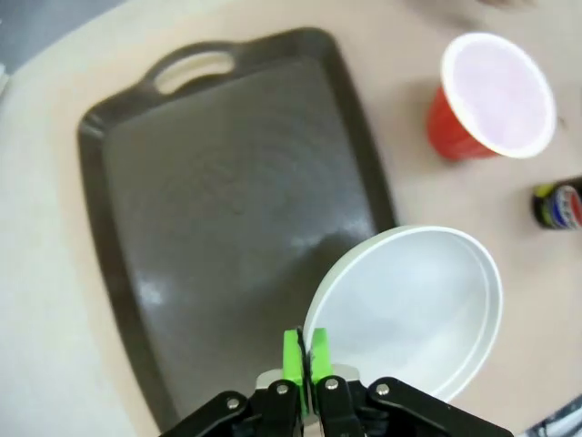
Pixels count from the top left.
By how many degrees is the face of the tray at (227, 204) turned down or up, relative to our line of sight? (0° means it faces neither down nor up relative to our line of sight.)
Up by 5°.
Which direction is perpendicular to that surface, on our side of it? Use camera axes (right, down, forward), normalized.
(-0.07, -0.04, -1.00)
